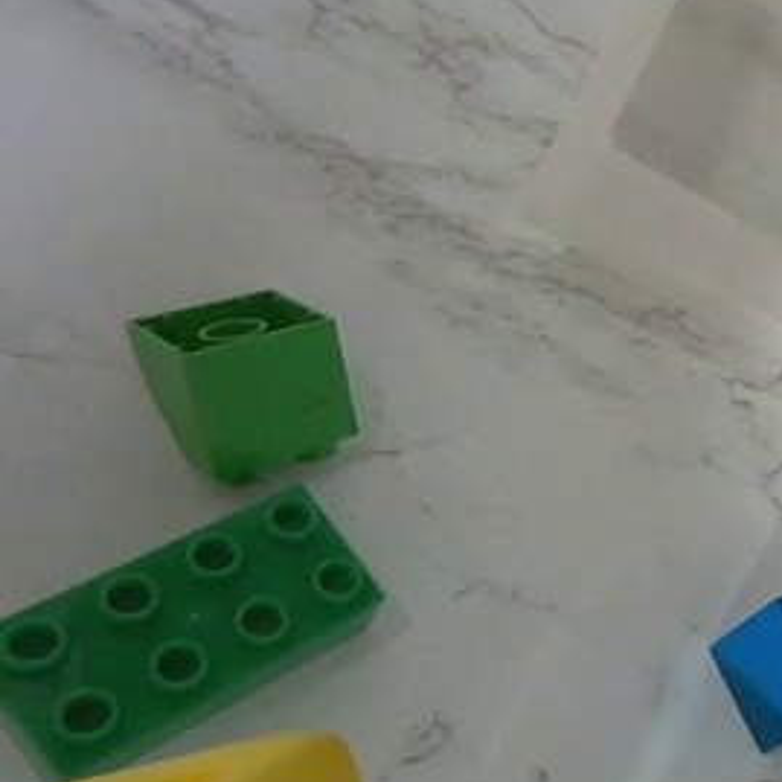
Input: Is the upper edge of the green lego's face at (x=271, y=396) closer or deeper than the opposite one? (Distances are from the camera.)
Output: closer
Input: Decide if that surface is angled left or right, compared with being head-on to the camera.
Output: right
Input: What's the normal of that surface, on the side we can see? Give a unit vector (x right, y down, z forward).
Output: (0.45, 0.29, -0.85)
